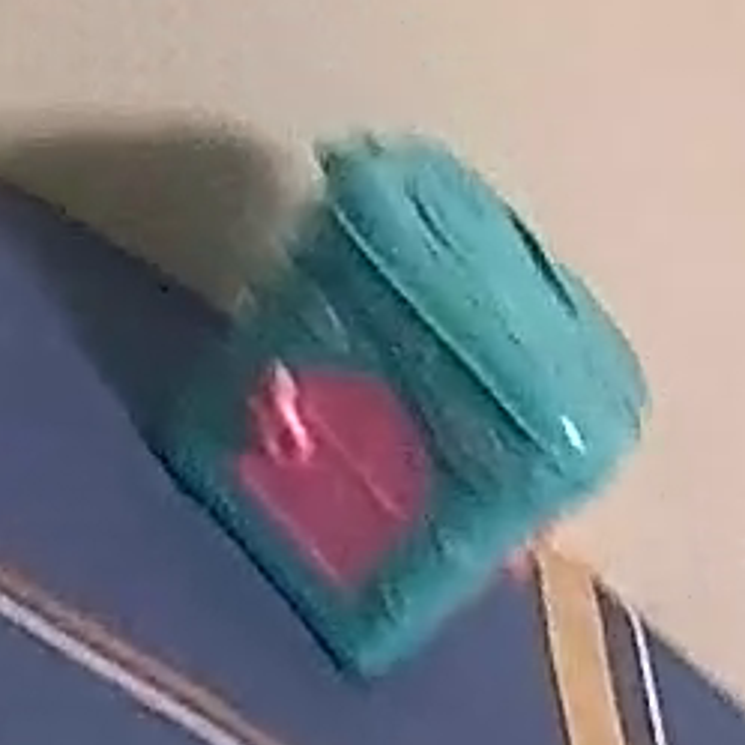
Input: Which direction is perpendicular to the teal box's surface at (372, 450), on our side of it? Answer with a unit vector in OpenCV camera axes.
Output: x=-0.33, y=0.28, z=-0.90
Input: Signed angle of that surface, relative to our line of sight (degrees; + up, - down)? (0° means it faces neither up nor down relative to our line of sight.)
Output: -19
